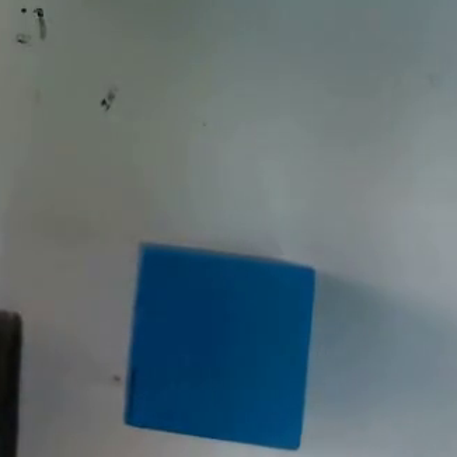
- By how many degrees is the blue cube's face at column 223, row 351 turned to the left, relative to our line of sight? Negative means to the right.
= -5
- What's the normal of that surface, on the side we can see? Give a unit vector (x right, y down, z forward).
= [0.10, 0.00, -0.99]
